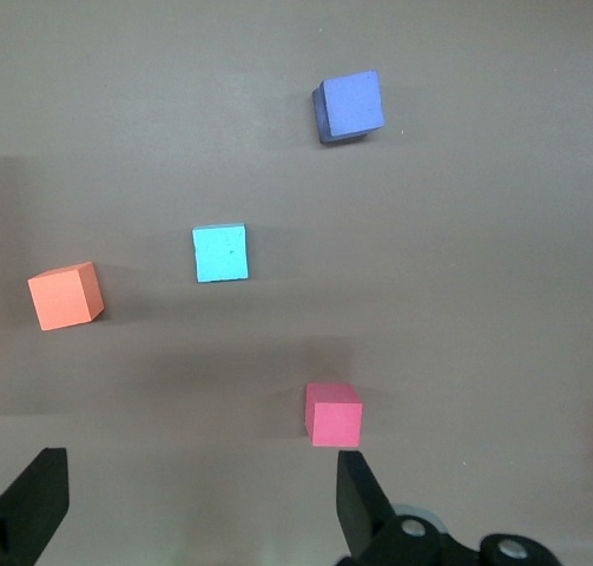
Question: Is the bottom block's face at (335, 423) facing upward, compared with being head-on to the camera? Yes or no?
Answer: no

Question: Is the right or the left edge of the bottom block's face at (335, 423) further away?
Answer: right

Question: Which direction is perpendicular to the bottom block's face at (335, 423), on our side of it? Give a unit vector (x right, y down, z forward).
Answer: x=0.13, y=0.24, z=-0.96

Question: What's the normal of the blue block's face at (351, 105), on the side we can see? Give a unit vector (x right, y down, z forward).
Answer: x=0.03, y=0.32, z=-0.95

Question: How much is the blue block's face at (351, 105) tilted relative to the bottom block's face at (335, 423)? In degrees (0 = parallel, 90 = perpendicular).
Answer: 7°

